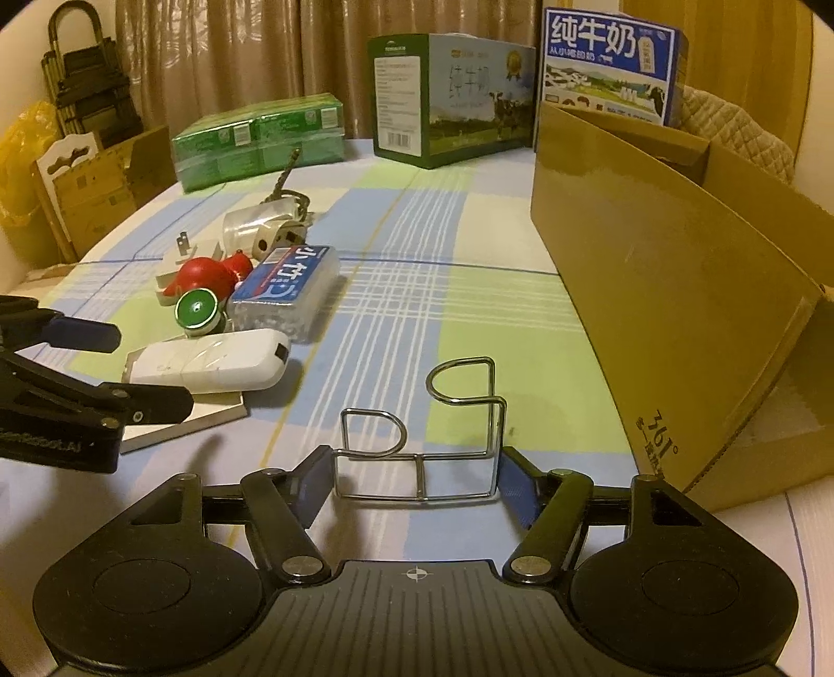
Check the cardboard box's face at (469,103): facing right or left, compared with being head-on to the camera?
right
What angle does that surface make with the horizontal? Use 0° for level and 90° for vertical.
90 degrees
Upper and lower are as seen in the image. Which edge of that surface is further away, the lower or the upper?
the lower edge
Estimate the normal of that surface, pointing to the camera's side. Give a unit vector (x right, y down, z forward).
(0.70, 0.46, -0.54)
